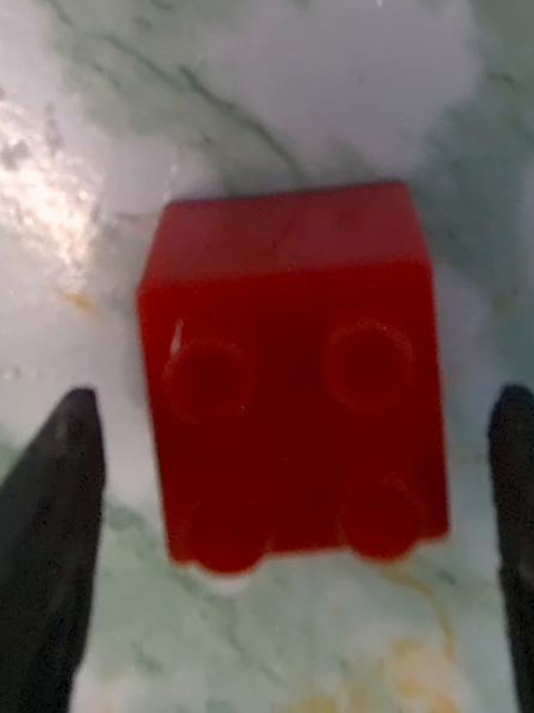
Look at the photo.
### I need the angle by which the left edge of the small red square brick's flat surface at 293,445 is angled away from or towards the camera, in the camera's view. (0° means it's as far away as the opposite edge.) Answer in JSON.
{"direction": "towards", "degrees": 3}

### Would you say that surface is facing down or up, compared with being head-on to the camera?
down

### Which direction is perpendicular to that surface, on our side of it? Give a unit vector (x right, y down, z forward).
x=0.02, y=0.49, z=-0.87

